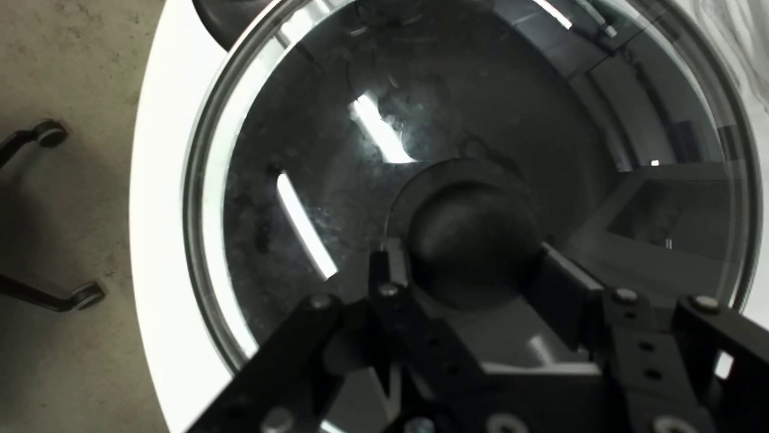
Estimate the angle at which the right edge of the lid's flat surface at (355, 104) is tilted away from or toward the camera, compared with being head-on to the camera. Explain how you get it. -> Normal (right, down, forward): (-0.03, 0.05, -1.00)
Result: toward by 5 deg
